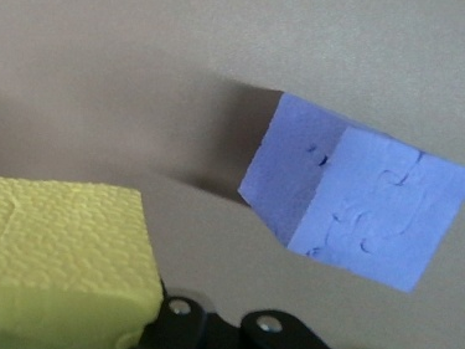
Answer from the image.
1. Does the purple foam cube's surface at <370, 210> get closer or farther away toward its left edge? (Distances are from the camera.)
closer
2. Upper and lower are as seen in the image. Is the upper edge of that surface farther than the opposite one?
no
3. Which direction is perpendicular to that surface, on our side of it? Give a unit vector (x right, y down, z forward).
[0.30, 0.36, -0.88]
